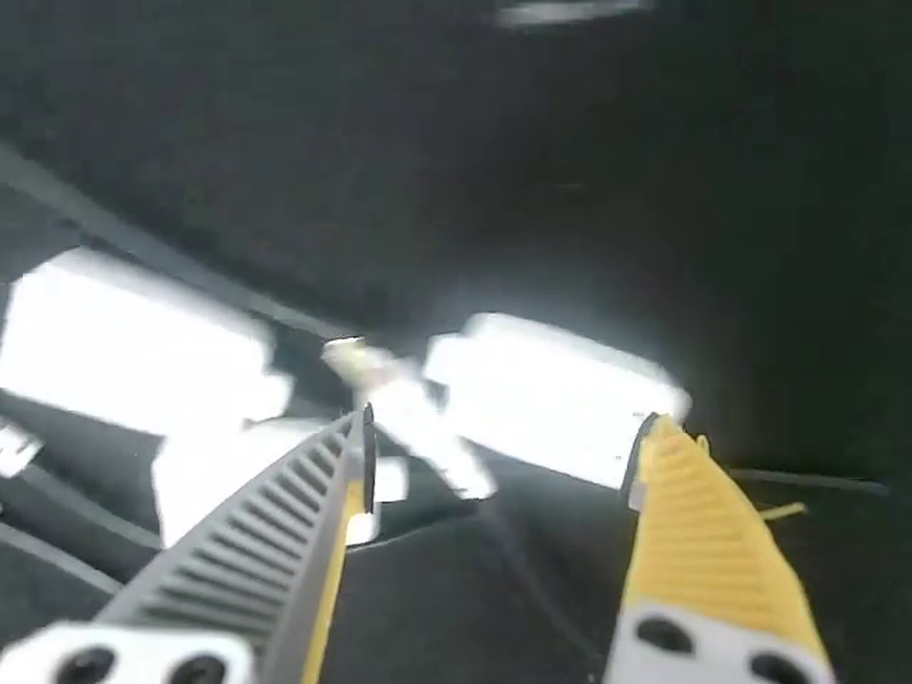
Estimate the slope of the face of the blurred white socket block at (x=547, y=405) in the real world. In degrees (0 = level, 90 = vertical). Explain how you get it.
Normal (right, down, forward): [0.01, 0.41, -0.91]
Up: [0.07, 0.39, -0.92]
Result: 3°
